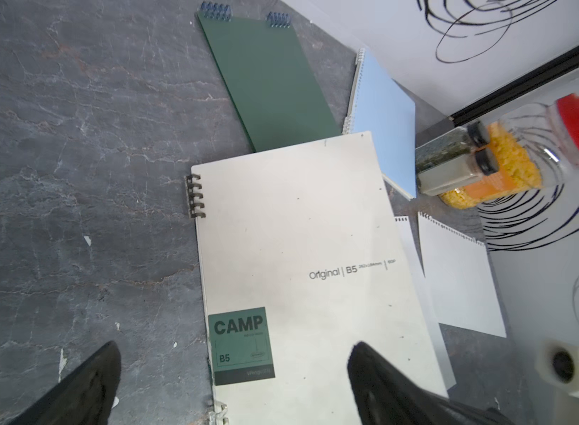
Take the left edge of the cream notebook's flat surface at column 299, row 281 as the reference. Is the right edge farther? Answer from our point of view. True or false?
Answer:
True
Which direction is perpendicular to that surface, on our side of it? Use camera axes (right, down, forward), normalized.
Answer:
(0.15, -0.22, -0.96)
